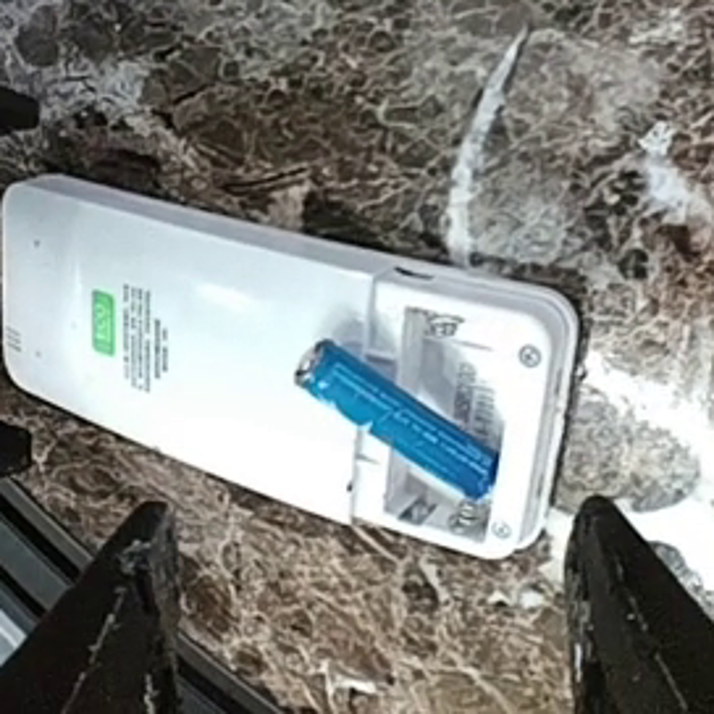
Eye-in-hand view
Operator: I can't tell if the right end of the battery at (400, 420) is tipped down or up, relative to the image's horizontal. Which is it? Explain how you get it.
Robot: Ends: right (495, 484); left (306, 355)
Result: down
